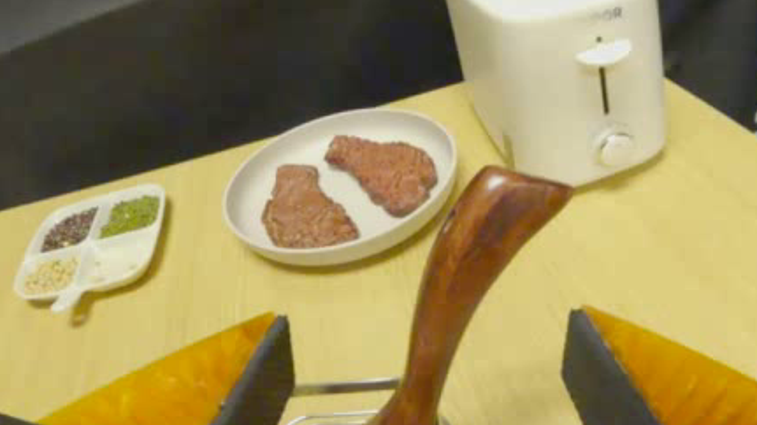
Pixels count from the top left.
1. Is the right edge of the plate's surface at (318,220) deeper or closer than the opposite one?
Closer.
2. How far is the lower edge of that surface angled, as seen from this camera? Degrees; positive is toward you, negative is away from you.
47
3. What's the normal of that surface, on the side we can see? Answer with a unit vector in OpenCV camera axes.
x=-0.26, y=-0.70, z=-0.66
